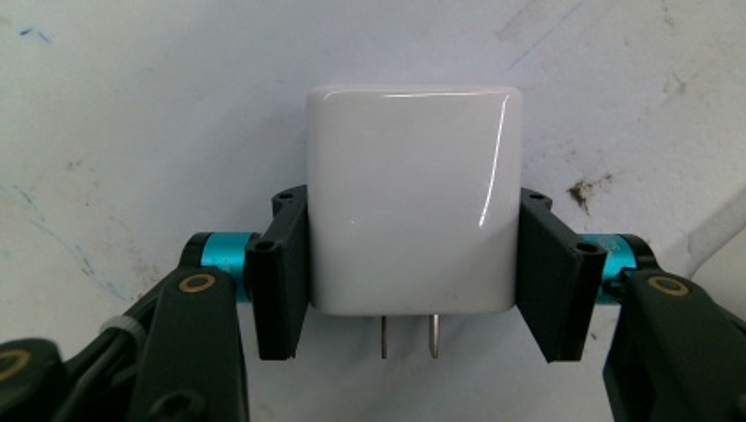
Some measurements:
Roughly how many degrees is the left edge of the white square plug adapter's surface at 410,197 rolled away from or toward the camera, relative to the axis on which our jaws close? 0°
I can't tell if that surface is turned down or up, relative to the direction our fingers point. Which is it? up
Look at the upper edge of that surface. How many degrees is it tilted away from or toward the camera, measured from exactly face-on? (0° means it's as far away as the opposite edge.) toward the camera by 6°
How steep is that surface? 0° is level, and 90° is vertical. 3°
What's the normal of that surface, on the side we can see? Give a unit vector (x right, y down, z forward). x=0.01, y=0.14, z=-0.99
